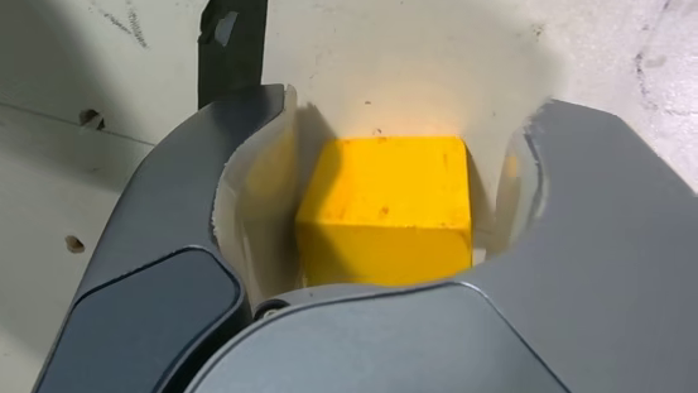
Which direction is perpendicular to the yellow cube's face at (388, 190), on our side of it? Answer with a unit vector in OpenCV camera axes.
(-0.11, -0.81, -0.58)
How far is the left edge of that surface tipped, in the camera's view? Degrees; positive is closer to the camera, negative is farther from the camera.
-7
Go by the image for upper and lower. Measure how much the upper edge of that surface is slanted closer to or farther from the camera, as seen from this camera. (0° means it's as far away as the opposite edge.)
55 degrees farther
